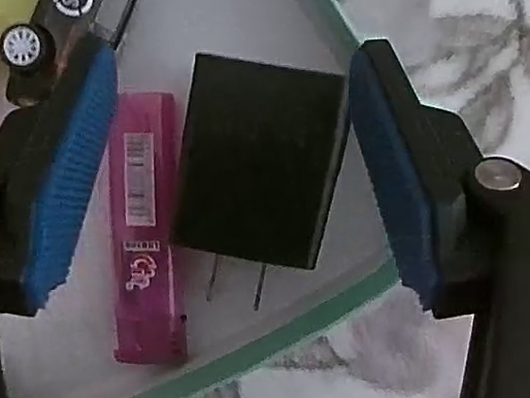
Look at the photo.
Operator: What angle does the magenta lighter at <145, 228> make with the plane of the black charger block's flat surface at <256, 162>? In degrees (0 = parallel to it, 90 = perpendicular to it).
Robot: 5°
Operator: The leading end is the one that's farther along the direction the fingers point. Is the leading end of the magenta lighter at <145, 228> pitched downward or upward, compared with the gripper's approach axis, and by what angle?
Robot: upward by 49°
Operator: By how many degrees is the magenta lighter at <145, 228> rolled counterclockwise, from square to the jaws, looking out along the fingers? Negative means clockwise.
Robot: 3
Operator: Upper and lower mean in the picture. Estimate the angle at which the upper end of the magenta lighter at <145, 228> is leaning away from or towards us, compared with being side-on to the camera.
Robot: towards us by 5°
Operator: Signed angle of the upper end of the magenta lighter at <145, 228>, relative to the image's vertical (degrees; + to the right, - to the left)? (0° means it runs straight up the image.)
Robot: -1
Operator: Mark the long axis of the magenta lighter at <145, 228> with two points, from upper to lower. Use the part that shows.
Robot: <144, 92> and <150, 363>
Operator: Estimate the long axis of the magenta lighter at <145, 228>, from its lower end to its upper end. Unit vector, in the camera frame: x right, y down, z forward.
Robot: [-0.04, -1.00, -0.04]
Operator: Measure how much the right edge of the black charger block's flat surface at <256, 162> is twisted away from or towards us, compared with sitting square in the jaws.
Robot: towards us by 9°
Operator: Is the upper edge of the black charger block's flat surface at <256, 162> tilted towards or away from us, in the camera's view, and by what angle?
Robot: towards us by 4°
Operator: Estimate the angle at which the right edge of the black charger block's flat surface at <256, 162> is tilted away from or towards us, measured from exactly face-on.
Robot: towards us by 6°
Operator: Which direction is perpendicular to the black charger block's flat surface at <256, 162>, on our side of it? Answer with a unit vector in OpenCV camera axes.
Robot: [-0.09, 0.14, -0.99]
